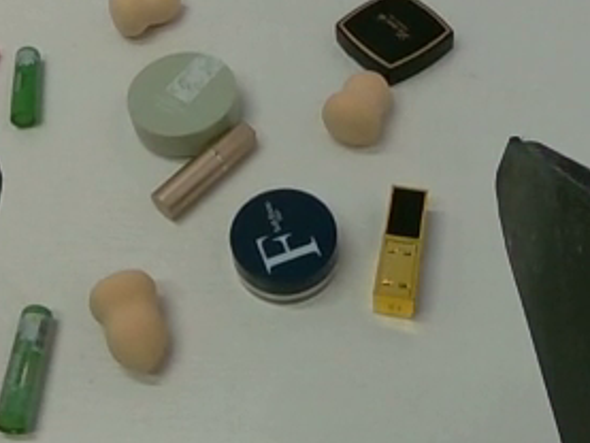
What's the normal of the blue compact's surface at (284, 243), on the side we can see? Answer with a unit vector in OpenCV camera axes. x=-0.08, y=-0.52, z=-0.85
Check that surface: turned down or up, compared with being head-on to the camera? Up
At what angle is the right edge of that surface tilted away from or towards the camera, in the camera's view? 6° towards
